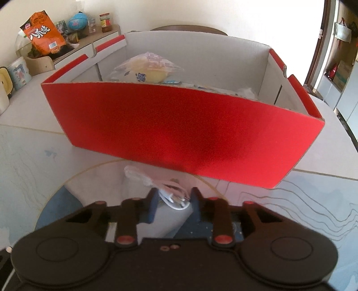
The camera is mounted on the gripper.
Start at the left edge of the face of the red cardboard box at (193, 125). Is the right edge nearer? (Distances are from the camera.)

Yes

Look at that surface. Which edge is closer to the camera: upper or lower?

Upper

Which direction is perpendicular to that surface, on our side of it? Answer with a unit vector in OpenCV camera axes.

x=-0.24, y=0.76, z=-0.60

